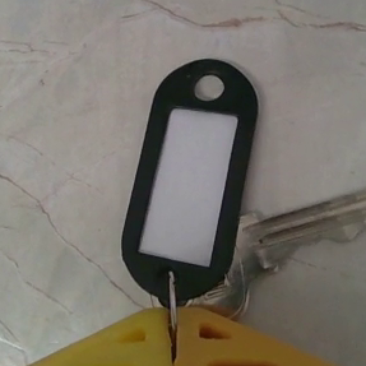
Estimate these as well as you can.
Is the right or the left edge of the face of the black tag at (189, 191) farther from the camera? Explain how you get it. Normal (right, down, forward): x=-0.17, y=-0.15, z=-0.98
Result: Left
